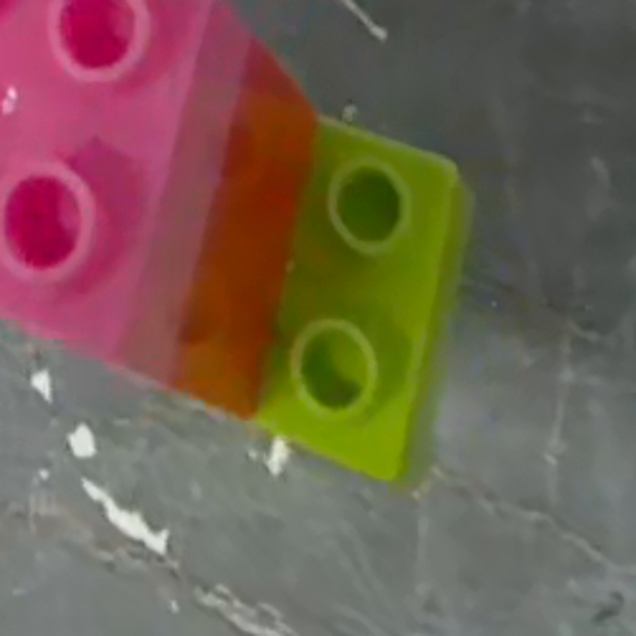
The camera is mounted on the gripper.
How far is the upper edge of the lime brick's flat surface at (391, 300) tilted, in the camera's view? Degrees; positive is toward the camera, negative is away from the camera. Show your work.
Normal (right, down, forward): [-0.02, 0.00, -1.00]
Result: 0
